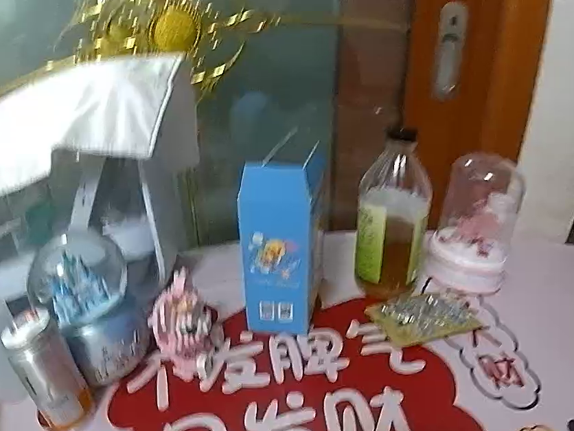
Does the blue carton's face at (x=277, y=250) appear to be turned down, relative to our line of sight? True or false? true
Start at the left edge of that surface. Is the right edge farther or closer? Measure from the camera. closer
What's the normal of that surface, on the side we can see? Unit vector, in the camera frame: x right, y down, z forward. [-0.21, 0.38, -0.90]
